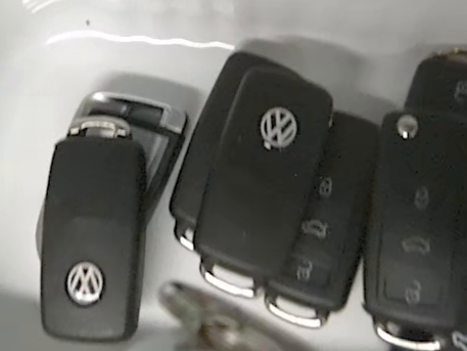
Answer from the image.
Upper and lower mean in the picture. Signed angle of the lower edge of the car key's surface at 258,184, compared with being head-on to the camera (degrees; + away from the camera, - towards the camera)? -4
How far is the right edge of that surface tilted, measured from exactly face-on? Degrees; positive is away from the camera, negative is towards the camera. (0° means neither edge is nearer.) 9
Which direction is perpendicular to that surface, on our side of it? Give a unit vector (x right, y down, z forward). (0.12, -0.09, -0.99)
